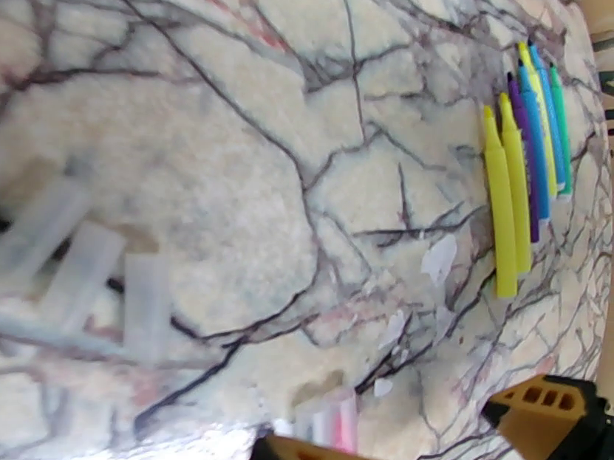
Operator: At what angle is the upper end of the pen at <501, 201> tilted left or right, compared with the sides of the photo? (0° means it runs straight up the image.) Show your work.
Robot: Ends: upper <485, 106>; lower <506, 297>
Result: left by 6 degrees
